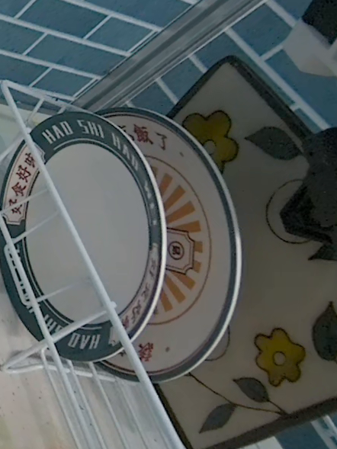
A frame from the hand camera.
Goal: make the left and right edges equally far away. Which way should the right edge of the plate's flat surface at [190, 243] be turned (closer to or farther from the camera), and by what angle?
turn it 37 deg farther from the camera
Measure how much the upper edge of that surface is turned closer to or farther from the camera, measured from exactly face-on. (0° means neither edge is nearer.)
1 deg closer
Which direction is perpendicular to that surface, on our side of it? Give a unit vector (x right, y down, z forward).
x=-0.62, y=0.00, z=-0.78
